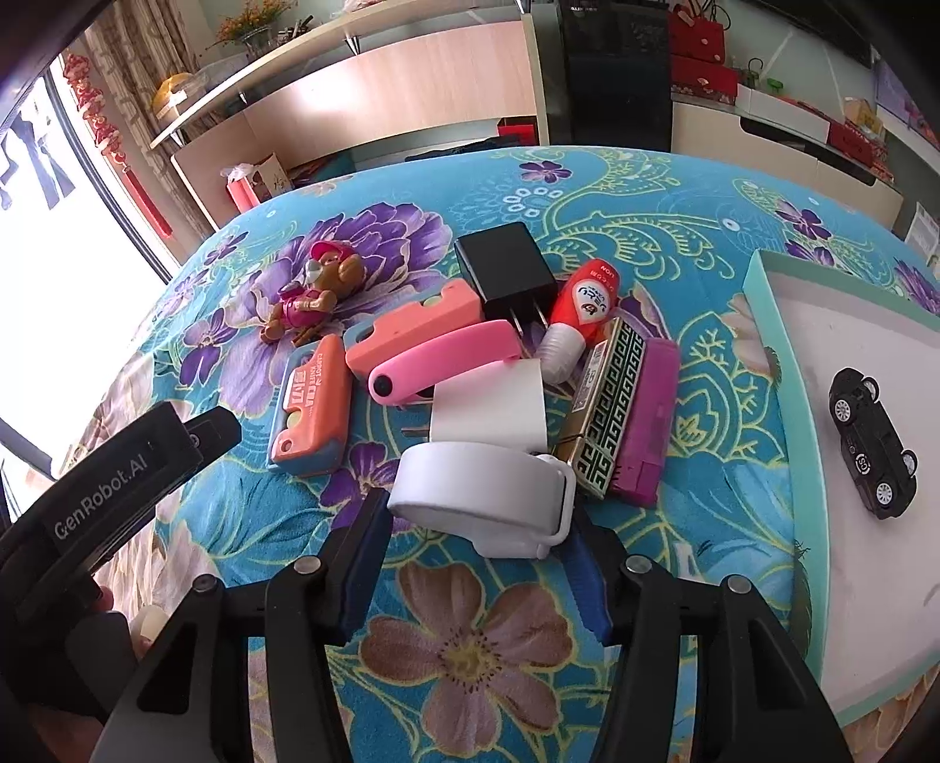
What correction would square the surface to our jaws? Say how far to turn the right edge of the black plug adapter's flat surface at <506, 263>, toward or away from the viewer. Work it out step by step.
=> Normal (right, down, forward): (-0.16, -0.42, -0.90)
Line between the fingertips: (1.00, 0.00, 0.01)
Result: turn it away from the viewer by 9 degrees
